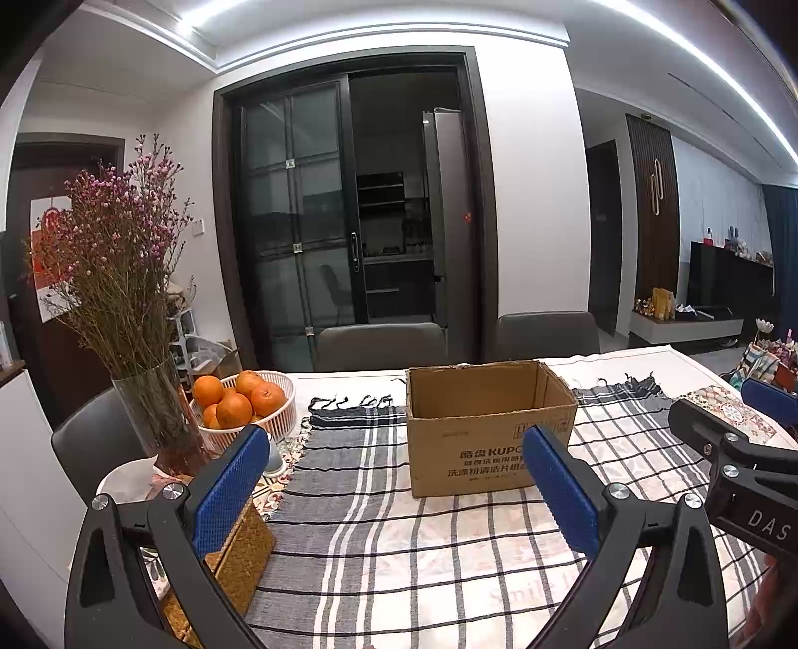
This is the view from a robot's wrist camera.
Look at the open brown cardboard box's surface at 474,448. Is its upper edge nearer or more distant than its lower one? Nearer.
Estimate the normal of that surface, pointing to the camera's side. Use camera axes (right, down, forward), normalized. (-0.04, 0.31, -0.95)
